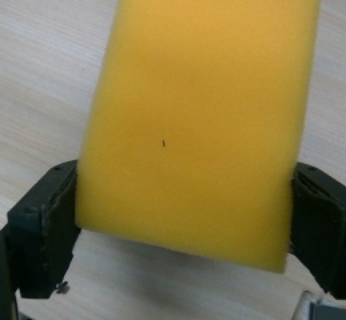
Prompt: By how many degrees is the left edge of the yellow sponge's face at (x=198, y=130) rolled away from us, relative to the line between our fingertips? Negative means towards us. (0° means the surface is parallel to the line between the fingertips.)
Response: 3

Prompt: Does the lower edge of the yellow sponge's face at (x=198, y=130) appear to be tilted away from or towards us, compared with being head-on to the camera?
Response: towards

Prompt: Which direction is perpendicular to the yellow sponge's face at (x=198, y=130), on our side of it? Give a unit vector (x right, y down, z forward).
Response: (0.02, -0.10, -0.99)

